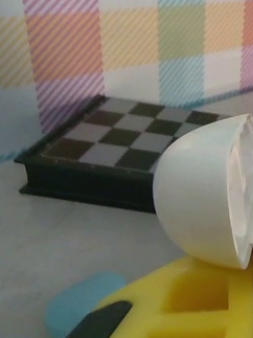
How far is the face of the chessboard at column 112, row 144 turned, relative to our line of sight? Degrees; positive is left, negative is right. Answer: 8
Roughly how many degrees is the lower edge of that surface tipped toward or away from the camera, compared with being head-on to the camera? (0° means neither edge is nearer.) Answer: 59 deg toward
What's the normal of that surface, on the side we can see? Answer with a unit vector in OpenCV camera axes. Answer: (-0.06, -0.83, -0.56)
